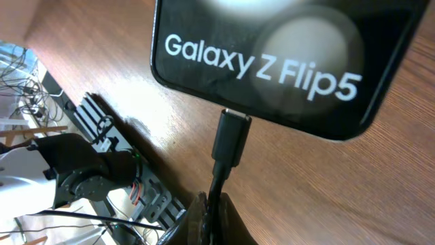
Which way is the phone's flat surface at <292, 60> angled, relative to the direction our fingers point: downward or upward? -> Up.
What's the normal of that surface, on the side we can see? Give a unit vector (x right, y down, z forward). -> x=-0.41, y=0.19, z=-0.89
